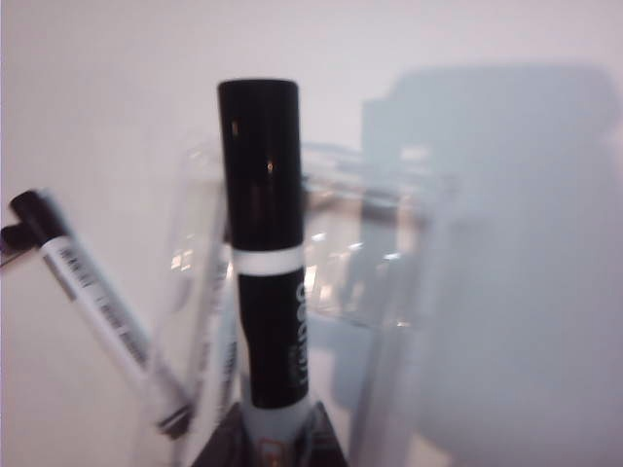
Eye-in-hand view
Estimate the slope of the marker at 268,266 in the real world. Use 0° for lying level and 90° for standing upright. 8°.
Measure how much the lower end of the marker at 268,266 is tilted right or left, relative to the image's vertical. 3° right.
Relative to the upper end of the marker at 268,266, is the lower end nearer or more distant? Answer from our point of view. More distant.
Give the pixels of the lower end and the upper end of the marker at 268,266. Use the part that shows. 277,465 and 260,80
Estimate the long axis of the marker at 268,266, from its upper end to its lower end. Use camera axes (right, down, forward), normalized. x=0.03, y=0.99, z=0.14
